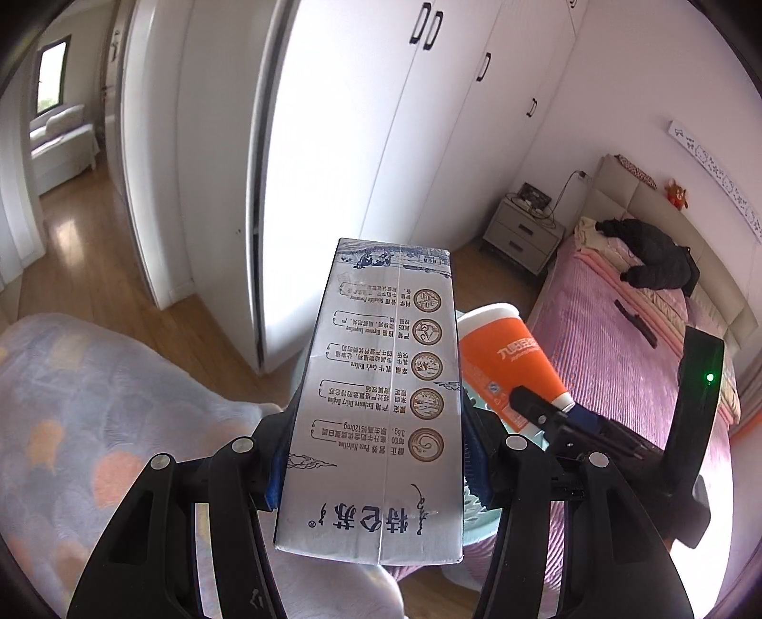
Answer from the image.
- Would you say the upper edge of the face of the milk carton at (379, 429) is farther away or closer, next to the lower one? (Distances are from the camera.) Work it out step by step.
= Normal (right, down, forward): (0.04, -0.70, -0.71)
Result: Farther away
